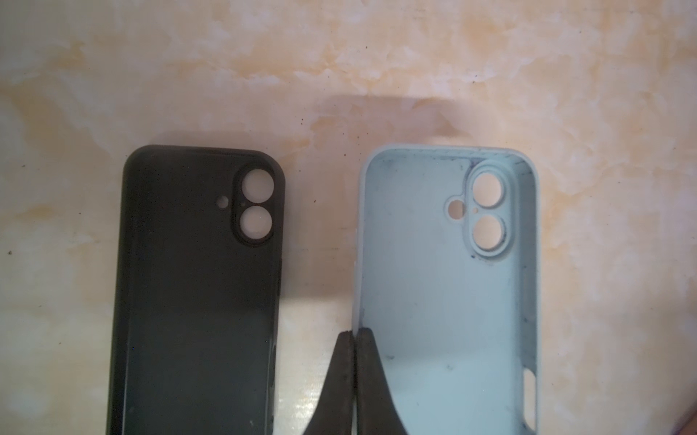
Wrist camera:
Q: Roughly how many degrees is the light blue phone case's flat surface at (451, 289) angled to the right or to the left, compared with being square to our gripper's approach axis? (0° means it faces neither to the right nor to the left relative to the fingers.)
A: To the right by 5 degrees.
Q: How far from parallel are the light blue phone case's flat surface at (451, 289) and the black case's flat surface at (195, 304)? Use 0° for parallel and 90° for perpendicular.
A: 2 degrees.
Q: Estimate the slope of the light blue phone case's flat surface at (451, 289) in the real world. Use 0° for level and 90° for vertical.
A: 2 degrees.
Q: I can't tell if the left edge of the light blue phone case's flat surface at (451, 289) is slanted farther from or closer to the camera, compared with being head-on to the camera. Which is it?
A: Closer to the camera.
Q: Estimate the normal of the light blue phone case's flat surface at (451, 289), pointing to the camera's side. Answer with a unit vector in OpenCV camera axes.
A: [0.07, -0.01, -1.00]
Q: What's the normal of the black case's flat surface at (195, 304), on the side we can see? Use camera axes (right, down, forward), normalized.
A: [0.09, 0.03, -1.00]
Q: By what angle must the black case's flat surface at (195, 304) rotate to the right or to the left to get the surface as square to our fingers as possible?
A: Turn it to the left by 6 degrees.
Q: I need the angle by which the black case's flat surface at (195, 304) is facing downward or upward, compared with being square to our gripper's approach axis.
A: Upward by 27 degrees.
